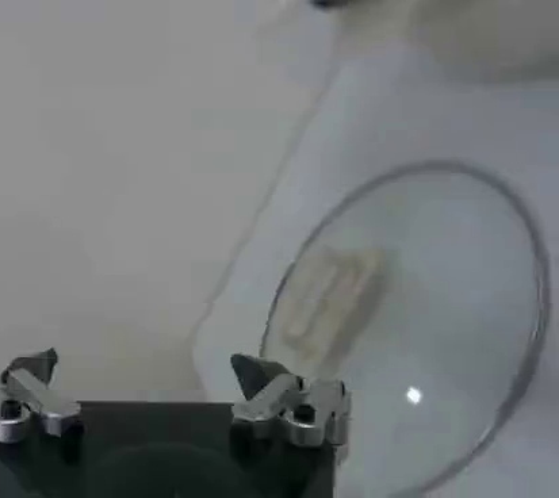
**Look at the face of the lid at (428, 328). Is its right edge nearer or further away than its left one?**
Nearer.

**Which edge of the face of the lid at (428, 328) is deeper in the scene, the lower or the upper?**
The upper edge.

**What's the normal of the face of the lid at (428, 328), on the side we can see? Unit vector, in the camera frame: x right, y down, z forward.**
[-0.84, -0.30, -0.46]

